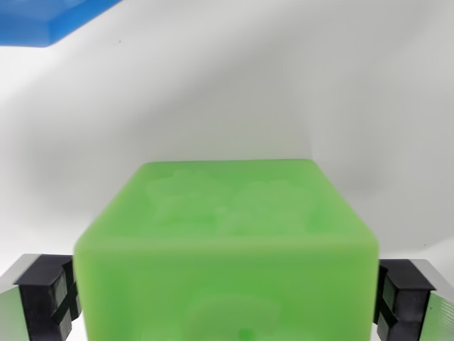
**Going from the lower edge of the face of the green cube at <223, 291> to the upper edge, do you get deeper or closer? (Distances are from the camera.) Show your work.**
Normal (right, down, forward): (0.00, 0.30, -0.95)
Result: closer

